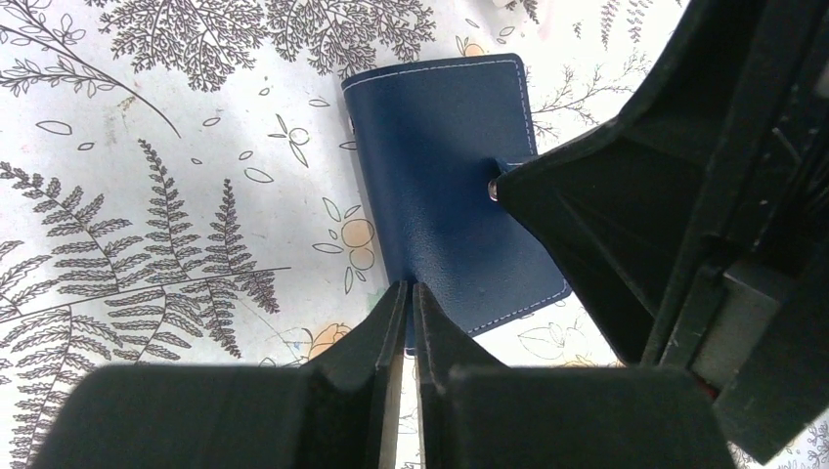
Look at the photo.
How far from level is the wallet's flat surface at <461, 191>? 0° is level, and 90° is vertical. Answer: 6°
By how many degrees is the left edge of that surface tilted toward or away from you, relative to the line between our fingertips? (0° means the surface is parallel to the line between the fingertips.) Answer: toward by 25°
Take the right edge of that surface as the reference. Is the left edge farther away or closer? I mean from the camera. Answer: closer
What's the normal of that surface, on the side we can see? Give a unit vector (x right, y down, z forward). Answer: [0.43, 0.03, -0.90]
